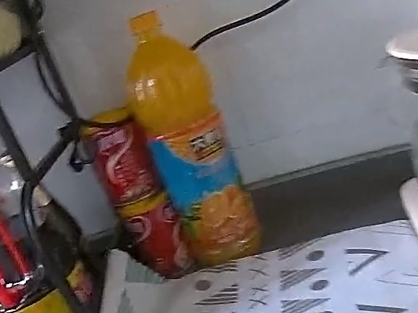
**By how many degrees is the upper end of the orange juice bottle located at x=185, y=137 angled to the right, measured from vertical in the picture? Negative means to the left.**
-20

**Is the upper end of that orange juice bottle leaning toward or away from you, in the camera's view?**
Toward.

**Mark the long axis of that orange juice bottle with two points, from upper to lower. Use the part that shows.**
x=140, y=14 and x=232, y=261

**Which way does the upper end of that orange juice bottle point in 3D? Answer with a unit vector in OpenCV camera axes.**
x=-0.33, y=-0.91, z=-0.25

